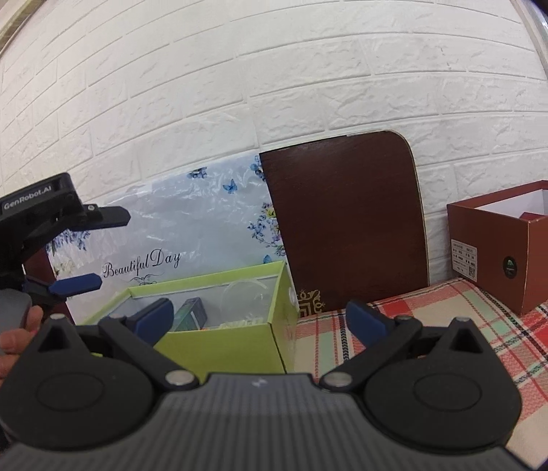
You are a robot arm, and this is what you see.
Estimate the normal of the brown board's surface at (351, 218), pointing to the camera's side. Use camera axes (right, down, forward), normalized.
(-0.10, 0.17, -0.98)

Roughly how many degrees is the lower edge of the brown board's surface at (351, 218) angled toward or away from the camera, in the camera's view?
away by 6 degrees

